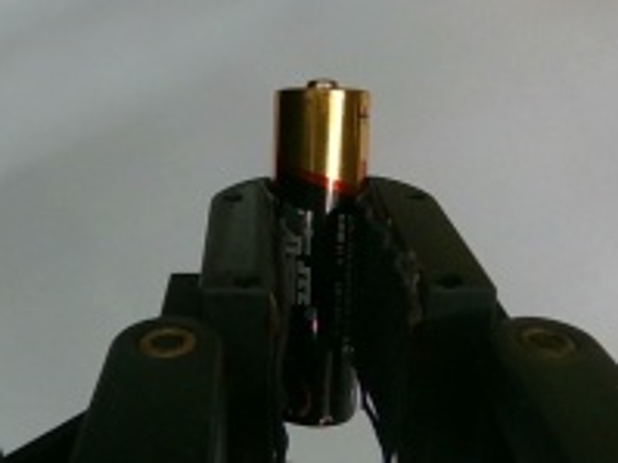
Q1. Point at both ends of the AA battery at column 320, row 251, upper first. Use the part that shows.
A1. column 323, row 82 and column 318, row 424

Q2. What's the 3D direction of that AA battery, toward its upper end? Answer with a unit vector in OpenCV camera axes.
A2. (0.01, -1.00, -0.09)

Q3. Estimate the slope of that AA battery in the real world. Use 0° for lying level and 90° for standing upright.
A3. 8°

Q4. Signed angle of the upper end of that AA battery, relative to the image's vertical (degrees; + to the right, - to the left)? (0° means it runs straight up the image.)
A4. 1

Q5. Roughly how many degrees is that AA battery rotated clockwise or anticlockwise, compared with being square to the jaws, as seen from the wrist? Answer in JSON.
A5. {"direction": "none", "degrees": 0}

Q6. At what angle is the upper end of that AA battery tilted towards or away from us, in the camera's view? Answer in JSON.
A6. {"direction": "towards", "degrees": 7}

